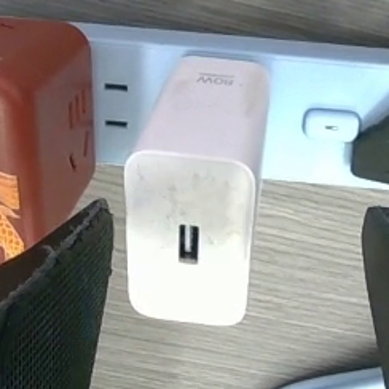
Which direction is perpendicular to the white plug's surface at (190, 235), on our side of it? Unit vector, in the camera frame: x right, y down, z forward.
(-0.16, 0.49, -0.86)
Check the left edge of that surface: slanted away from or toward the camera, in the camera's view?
away
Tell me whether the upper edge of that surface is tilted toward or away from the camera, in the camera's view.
toward
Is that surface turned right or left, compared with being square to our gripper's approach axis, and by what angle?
5 deg left
